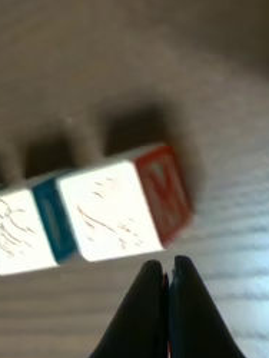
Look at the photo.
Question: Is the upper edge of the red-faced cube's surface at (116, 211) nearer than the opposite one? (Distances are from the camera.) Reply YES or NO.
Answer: YES

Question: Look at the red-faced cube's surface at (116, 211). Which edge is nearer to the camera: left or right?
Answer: Right.

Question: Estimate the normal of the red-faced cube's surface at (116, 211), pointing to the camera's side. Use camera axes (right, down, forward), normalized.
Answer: [-0.43, 0.23, -0.88]

